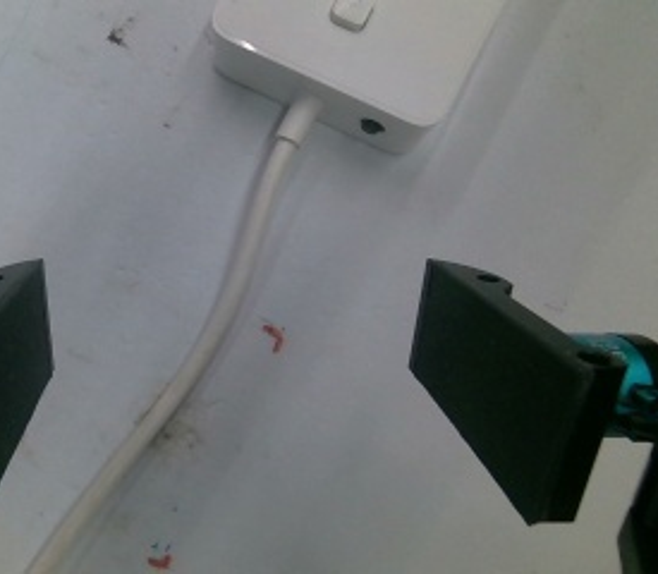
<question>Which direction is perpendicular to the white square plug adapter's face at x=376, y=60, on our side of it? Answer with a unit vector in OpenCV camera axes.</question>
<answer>(0.17, -0.06, -0.98)</answer>
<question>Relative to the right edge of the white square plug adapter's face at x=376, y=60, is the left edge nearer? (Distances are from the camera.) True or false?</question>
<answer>true</answer>
